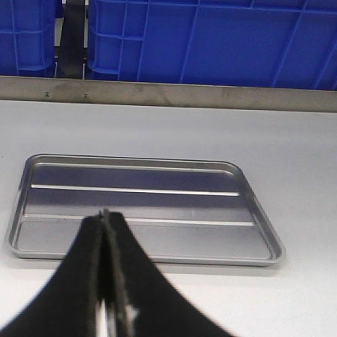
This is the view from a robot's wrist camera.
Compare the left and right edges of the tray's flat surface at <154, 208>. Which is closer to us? The left edge
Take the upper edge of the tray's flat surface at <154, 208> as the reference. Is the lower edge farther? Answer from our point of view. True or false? False
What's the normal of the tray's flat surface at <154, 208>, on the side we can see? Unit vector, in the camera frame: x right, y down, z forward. (0.15, -0.81, -0.56)
